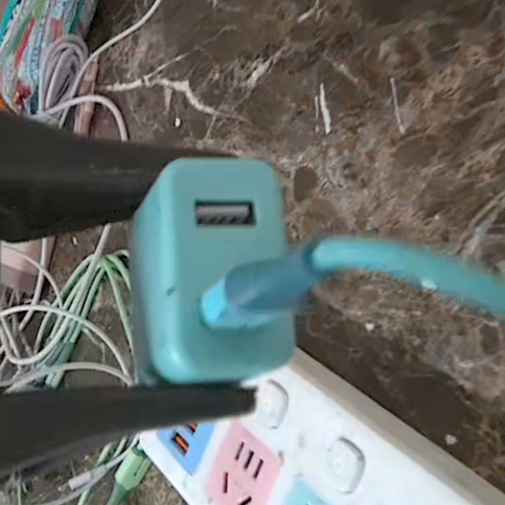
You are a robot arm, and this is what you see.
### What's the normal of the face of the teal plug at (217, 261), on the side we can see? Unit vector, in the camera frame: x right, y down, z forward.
(0.26, -0.22, -0.94)

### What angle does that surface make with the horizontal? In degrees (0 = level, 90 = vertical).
60 degrees.

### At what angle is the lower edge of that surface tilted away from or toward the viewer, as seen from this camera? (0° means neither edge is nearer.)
Toward by 12 degrees.

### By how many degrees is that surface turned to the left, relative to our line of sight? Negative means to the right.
-13

